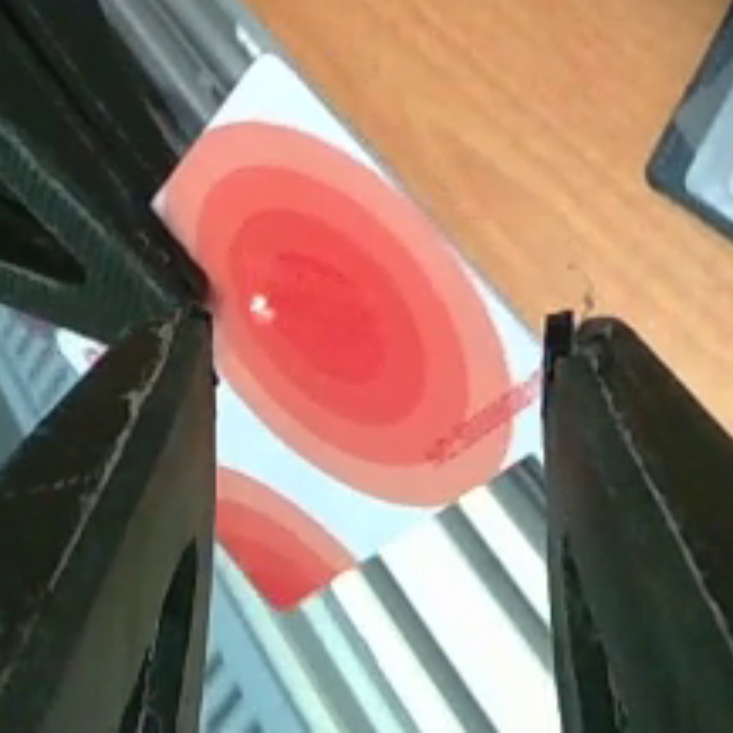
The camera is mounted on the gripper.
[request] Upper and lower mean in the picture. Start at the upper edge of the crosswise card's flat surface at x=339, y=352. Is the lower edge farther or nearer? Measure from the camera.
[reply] farther
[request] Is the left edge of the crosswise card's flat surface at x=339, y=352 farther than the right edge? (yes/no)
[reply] yes
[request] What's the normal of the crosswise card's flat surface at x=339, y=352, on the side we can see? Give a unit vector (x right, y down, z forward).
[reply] (-0.59, 0.55, -0.59)
